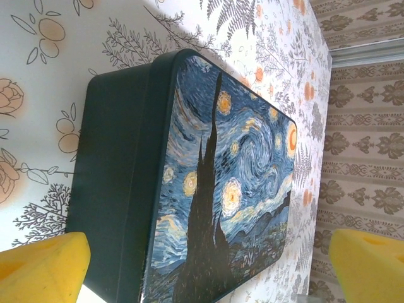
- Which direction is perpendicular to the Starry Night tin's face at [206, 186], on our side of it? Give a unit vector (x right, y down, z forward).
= (0.78, 0.08, -0.62)
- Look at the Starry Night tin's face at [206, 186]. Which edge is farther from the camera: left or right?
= The right edge.
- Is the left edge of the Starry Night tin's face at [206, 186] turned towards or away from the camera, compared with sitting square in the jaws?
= Towards the camera.
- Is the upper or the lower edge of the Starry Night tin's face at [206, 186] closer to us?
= The upper edge.
